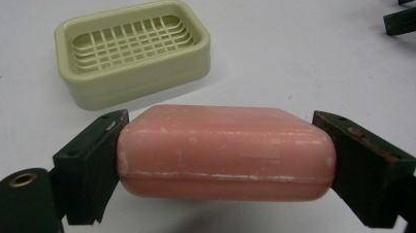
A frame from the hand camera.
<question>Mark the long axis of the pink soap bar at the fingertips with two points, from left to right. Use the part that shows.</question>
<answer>(117,154) and (335,162)</answer>
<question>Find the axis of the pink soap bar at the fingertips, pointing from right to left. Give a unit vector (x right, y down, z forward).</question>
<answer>x=-1.00, y=-0.03, z=-0.02</answer>
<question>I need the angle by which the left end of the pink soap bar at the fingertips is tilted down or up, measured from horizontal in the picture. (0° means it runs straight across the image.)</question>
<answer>Up by 2°.</answer>
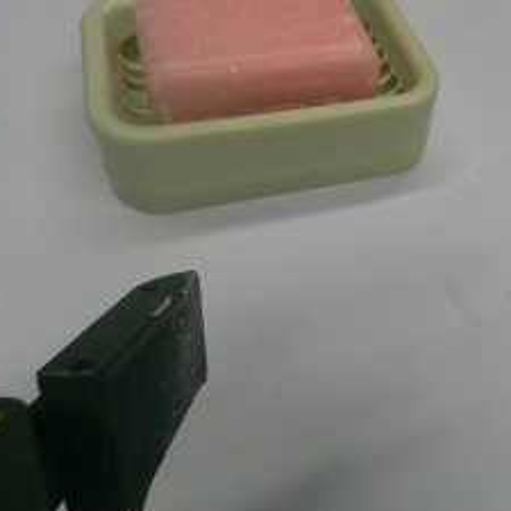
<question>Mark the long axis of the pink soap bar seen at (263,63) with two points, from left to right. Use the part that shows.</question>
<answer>(143,71) and (377,57)</answer>
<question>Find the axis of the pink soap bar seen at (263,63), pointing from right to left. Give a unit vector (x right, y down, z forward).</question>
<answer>x=-0.99, y=0.15, z=-0.05</answer>
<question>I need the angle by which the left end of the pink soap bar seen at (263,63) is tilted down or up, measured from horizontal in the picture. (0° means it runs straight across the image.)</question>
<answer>Down by 4°.</answer>
